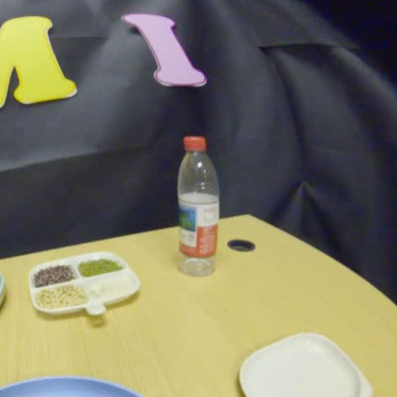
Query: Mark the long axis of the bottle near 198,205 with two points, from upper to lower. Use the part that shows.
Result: 193,136 and 194,275
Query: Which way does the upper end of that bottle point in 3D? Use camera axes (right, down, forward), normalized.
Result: x=0.02, y=-0.99, z=-0.15
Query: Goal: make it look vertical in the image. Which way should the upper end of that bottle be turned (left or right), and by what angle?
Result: Turn it right by 1°.
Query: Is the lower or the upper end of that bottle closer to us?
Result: Upper.
